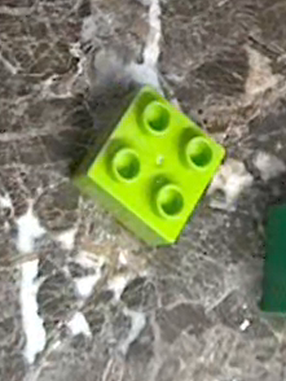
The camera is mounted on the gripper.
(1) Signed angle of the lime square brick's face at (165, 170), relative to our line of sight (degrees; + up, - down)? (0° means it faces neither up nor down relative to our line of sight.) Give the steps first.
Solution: Normal (right, down, forward): (0.33, -0.08, -0.94)
Result: 6
